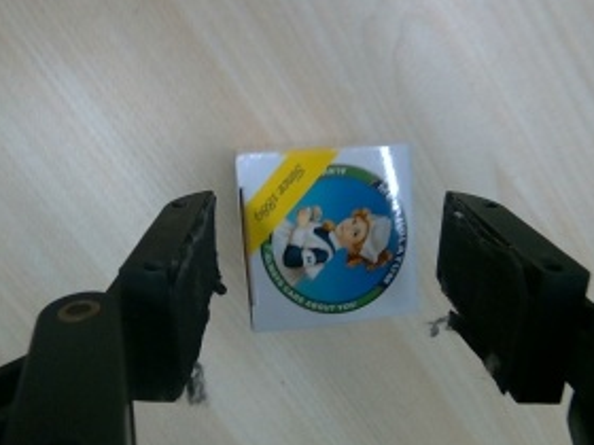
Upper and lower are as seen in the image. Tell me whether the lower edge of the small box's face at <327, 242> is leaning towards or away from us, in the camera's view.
Away.

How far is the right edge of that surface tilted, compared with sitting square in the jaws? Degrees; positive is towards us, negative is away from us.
-4

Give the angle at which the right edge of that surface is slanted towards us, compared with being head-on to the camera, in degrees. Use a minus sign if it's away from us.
-9

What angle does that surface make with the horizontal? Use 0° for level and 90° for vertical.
2°.

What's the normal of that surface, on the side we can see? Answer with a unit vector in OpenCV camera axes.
(0.09, 0.19, -0.98)

